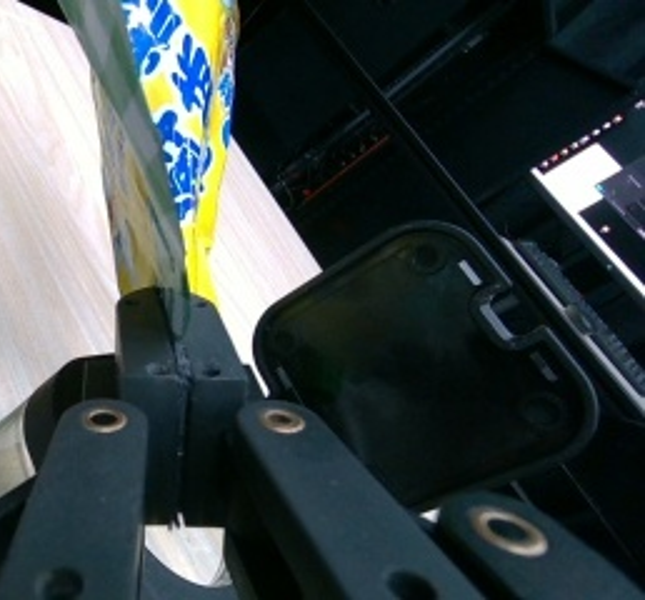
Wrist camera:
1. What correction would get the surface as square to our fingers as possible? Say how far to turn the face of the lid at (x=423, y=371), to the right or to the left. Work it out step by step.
Normal (right, down, forward): x=-0.28, y=-0.05, z=-0.96
Fingers: x=-0.35, y=-0.31, z=0.89
Result: turn it right by 39 degrees
